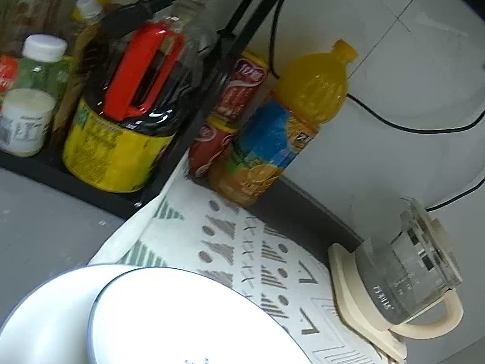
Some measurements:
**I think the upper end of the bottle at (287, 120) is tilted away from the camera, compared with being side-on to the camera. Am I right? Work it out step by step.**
Ends: upper (348, 43); lower (224, 198)
Axis, lower to upper (right, down, forward): [0.60, -0.72, -0.35]
Result: no

